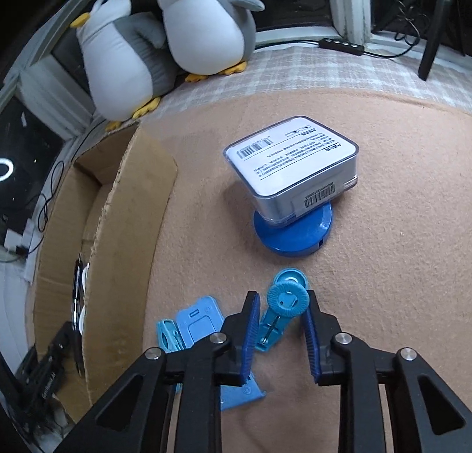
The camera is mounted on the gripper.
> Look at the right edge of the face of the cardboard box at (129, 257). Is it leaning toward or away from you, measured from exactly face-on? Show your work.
Normal (right, down, forward): x=0.95, y=0.06, z=-0.29
Result: Away
